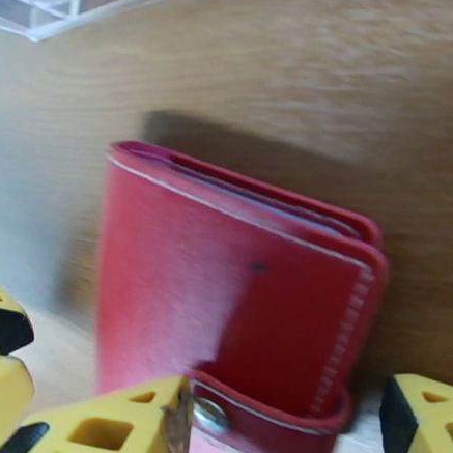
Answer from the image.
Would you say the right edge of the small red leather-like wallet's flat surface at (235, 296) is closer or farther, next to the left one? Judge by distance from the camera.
Closer
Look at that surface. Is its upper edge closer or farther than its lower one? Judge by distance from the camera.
Closer
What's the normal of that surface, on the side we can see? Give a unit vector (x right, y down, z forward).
(-0.54, 0.19, -0.82)
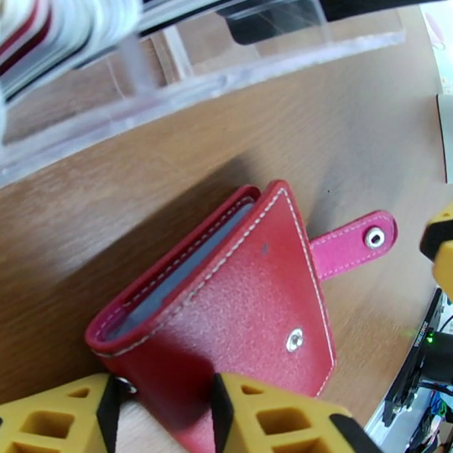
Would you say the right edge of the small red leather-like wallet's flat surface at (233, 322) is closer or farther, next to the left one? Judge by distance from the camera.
Farther
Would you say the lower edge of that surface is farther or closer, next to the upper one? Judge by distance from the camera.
Farther
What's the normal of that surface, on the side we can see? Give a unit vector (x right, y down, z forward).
(0.70, 0.08, -0.71)
